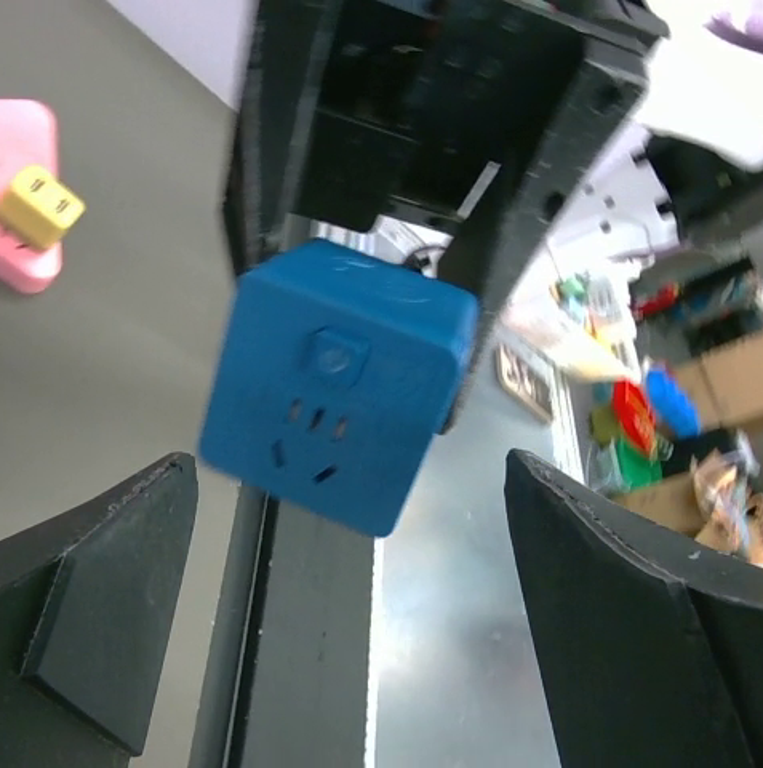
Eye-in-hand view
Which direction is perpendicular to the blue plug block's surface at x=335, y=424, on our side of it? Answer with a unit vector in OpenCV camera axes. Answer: x=-0.18, y=0.34, z=-0.92
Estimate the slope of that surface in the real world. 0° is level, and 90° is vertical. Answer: 75°
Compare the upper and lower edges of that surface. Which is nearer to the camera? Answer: Upper
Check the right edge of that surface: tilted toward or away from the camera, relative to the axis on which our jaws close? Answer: Toward
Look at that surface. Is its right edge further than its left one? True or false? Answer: False
